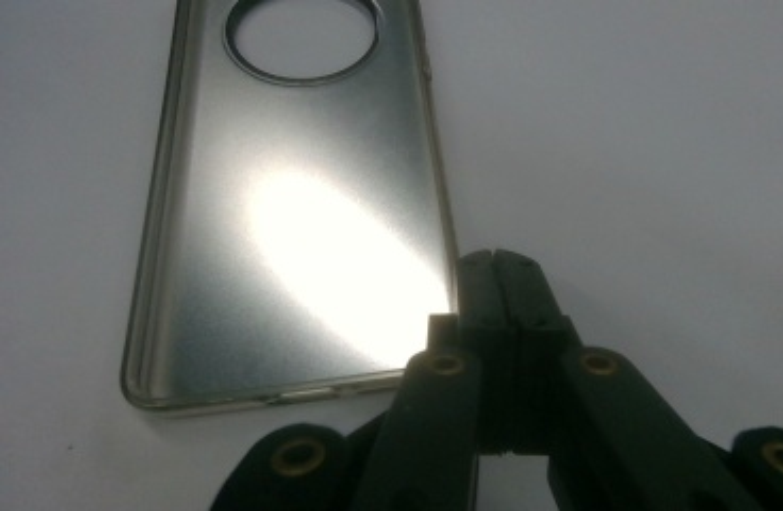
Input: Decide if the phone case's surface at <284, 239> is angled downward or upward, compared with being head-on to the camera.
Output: up
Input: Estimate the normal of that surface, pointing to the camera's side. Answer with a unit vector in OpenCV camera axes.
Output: (-0.04, -0.46, -0.89)
